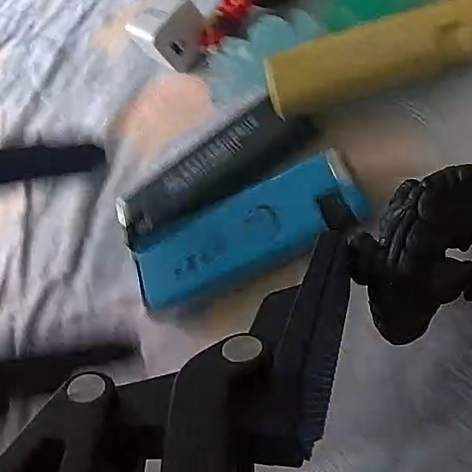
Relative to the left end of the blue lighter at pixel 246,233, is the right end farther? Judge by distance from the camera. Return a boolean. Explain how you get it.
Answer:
Ends: right 354,175; left 138,290
Axis, left to right (right, down, forward): x=0.84, y=-0.45, z=-0.31
Result: False
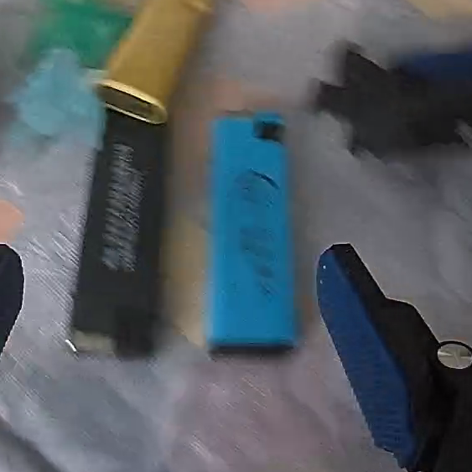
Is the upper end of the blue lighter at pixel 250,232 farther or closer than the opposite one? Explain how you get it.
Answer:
Ends: upper 248,113; lower 249,350
Axis, lower to upper (right, down, forward): x=0.00, y=-0.90, z=0.44
Result: Farther
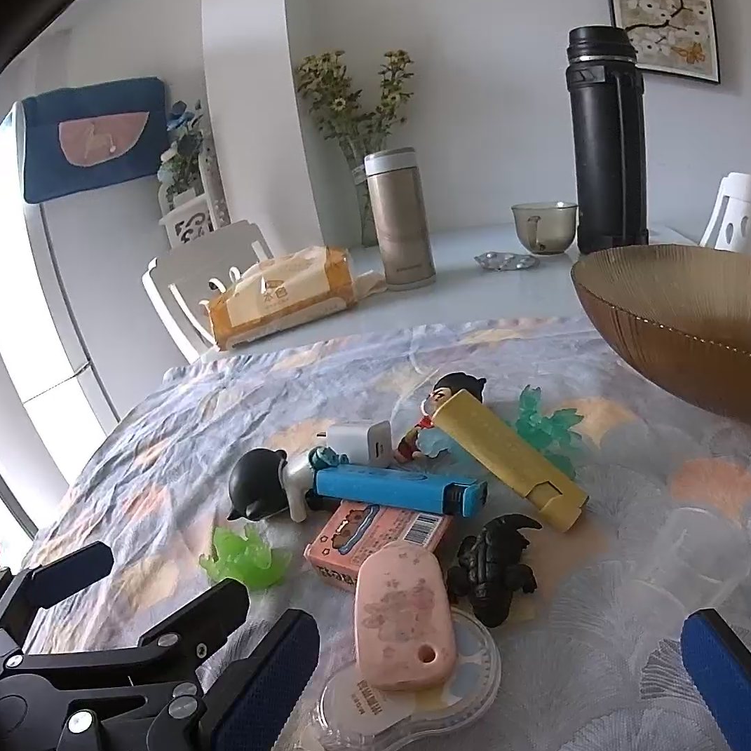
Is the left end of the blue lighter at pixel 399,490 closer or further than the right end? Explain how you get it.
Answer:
Ends: left 313,477; right 485,502
Axis, right to left (right, down, forward): x=-0.84, y=-0.02, z=0.55
Result: Further
